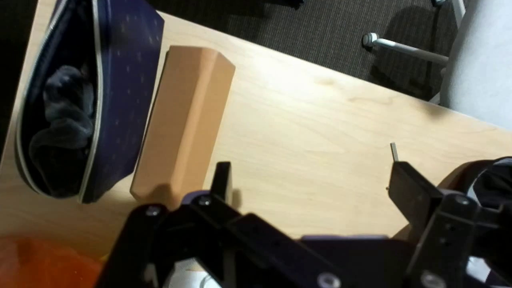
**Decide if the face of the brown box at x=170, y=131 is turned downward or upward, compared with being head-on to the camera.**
up

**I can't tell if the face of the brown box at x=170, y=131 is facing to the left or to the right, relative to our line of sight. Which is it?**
left

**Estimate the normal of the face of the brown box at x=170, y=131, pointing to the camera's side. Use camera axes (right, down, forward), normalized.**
x=-0.61, y=-0.12, z=-0.78

